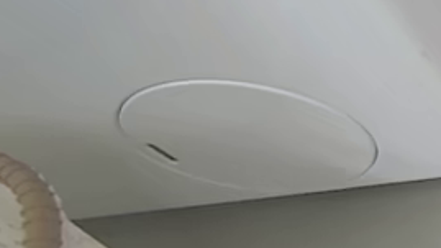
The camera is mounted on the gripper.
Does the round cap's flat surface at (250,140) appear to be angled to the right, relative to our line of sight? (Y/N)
N
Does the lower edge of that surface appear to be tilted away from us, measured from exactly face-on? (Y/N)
Y
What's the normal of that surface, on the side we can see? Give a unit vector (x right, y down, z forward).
x=-0.23, y=0.87, z=-0.44
